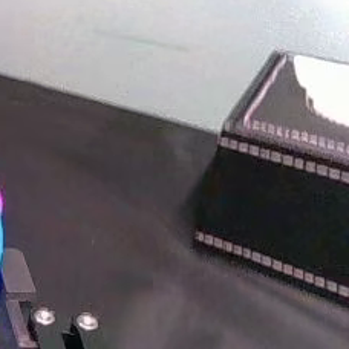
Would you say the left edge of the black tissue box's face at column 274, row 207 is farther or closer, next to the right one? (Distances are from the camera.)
Farther.
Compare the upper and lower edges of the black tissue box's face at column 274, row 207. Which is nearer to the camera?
The upper edge.
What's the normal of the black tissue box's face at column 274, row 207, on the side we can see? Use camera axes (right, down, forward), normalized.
x=-0.33, y=0.48, z=-0.81
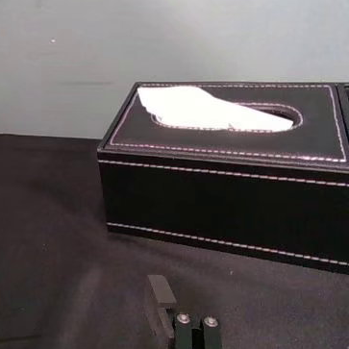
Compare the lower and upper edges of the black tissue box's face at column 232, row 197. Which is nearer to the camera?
The upper edge.
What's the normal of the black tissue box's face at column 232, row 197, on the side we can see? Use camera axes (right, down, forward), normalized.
x=-0.18, y=0.61, z=-0.78
